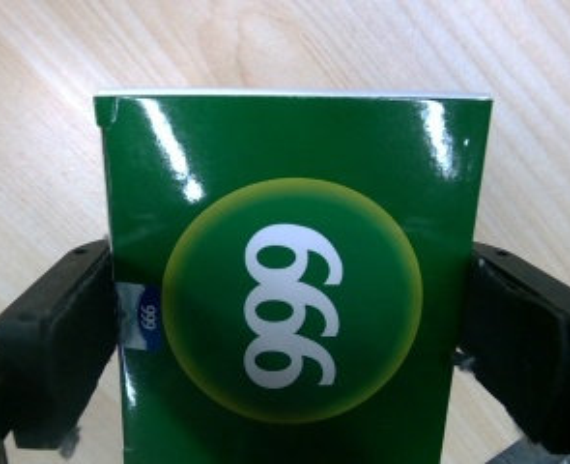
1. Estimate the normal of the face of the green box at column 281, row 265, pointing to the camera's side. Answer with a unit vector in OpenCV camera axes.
x=0.05, y=0.22, z=-0.97
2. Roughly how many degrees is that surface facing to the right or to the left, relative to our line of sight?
3° to the right
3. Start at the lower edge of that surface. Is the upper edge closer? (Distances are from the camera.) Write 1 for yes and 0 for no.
1
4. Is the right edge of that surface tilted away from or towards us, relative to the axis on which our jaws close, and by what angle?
3° towards us
